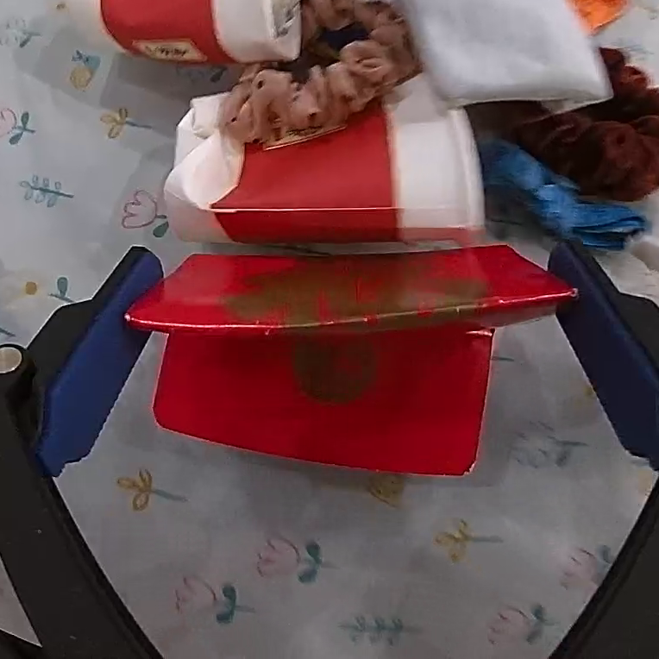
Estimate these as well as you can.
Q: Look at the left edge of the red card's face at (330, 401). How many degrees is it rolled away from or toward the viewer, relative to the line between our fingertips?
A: 0 deg
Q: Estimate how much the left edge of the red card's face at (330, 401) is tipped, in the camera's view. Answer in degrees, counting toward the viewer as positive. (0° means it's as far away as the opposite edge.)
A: -2
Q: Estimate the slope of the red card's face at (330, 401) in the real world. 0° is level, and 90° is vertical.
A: 15 deg
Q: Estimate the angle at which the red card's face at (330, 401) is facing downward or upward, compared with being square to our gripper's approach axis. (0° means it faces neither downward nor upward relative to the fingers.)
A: 36 deg up
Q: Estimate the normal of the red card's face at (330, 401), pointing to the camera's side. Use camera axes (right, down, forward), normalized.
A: x=-0.03, y=0.07, z=-1.00
